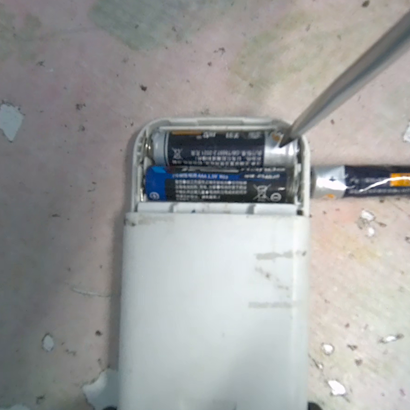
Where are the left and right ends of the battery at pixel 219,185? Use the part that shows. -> 144,183 and 295,187
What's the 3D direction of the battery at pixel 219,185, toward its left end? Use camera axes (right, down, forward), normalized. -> x=-1.00, y=-0.02, z=0.08
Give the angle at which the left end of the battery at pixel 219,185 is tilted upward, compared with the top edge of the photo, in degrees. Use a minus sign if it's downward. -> 1
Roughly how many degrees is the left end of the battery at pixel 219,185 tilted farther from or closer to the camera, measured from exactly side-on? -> farther by 2°
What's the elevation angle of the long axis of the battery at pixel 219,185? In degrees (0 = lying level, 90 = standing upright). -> 1°
